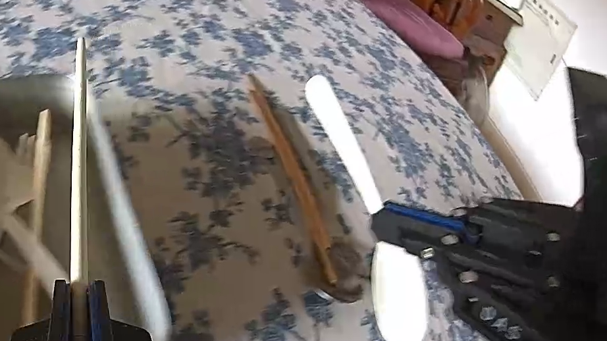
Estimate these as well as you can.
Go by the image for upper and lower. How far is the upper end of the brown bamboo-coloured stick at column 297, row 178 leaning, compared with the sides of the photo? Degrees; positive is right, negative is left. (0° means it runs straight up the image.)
-23

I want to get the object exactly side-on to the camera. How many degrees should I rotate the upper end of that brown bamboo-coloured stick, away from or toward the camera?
Turn it 38° toward the camera.

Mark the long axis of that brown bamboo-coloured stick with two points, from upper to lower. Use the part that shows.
column 247, row 75 and column 336, row 284

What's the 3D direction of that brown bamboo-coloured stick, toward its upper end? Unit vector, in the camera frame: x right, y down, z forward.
x=-0.35, y=-0.74, z=0.58

